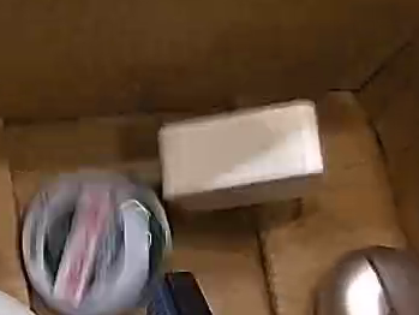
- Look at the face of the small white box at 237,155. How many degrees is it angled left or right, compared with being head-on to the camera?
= 8 deg right
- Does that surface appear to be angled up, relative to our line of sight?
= yep
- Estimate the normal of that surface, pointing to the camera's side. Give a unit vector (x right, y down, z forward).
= [0.10, -0.29, -0.95]
